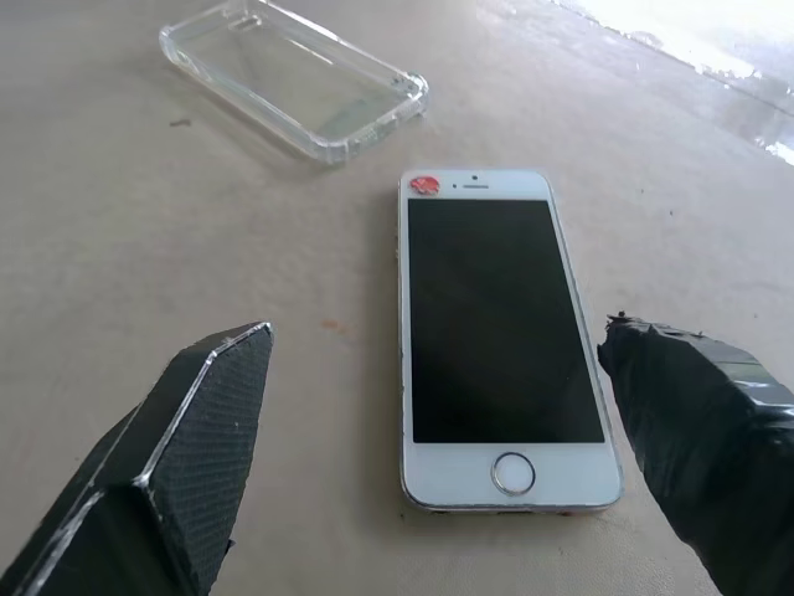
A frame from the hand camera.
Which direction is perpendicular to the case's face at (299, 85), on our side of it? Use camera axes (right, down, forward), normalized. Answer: x=0.02, y=-0.54, z=-0.84
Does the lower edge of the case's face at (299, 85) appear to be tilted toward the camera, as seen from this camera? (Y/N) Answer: Y
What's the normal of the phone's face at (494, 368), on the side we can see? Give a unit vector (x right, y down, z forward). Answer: x=0.02, y=-0.56, z=-0.83
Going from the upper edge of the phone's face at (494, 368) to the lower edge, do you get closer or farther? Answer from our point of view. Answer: closer
